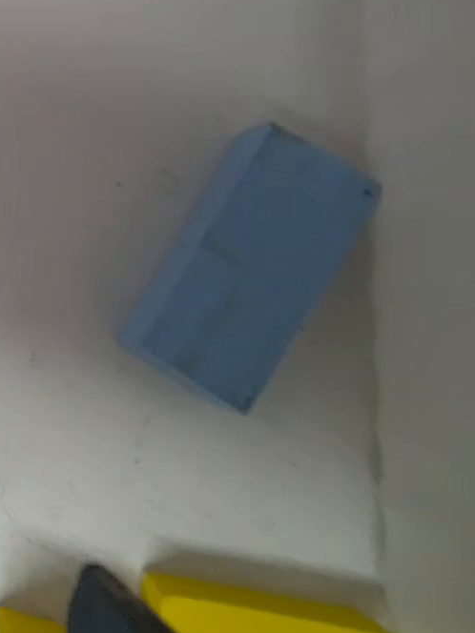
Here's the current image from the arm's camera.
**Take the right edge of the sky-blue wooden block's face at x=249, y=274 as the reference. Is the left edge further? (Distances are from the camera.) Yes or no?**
no

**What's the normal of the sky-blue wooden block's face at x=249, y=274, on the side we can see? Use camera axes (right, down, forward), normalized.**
x=0.42, y=-0.01, z=-0.91

